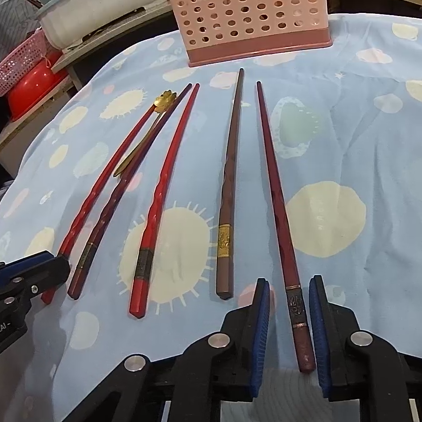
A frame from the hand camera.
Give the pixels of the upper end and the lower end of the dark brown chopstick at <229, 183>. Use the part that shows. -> <241, 68> and <224, 299>
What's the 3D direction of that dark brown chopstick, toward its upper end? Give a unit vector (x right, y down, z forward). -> x=0.08, y=-0.79, z=0.60
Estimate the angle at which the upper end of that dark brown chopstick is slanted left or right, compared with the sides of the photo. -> 4° right.
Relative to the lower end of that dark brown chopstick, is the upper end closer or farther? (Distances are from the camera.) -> Farther.
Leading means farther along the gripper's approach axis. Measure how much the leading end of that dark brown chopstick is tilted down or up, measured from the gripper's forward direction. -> 40° up.
